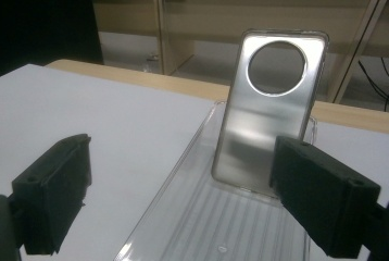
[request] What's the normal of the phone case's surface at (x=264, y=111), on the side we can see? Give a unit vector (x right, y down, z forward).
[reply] [-0.27, 0.00, -0.96]
